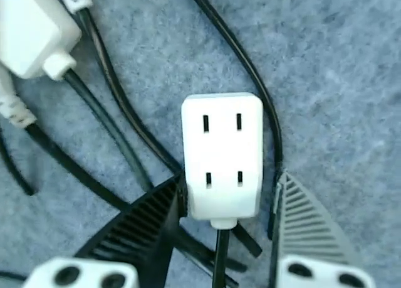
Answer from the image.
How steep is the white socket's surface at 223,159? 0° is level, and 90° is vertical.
3 degrees

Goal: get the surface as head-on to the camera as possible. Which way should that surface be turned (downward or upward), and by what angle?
turn it 20 degrees upward

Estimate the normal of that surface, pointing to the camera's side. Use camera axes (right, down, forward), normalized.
[-0.10, 0.30, -0.95]

